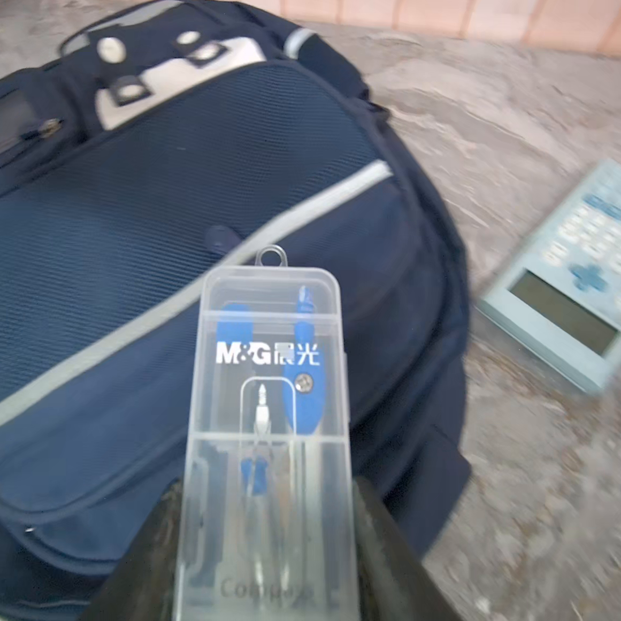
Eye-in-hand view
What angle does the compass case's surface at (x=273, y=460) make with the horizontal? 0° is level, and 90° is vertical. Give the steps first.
Normal (right, down, forward): [0.13, -0.40, -0.91]
Up: [-0.01, -0.44, -0.90]
Result: 8 degrees

